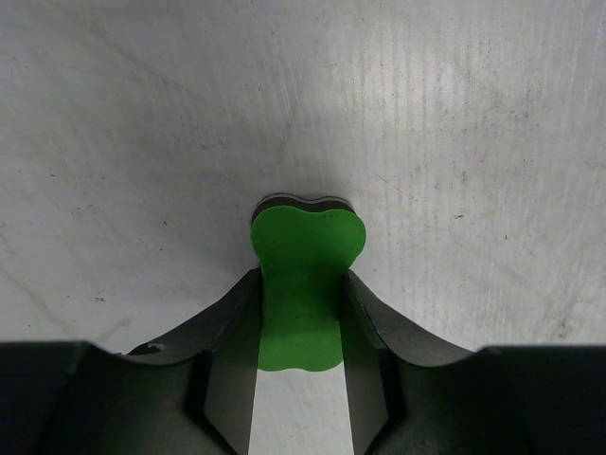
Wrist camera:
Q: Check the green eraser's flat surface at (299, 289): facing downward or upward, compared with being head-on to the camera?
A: Downward
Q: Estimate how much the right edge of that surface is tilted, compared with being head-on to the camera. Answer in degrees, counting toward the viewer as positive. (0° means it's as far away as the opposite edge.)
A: -2
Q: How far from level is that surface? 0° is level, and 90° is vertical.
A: 3 degrees
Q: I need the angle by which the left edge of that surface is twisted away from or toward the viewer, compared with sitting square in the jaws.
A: 3 degrees toward the viewer
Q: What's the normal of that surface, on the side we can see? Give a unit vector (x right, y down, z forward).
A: [0.04, 0.37, -0.93]
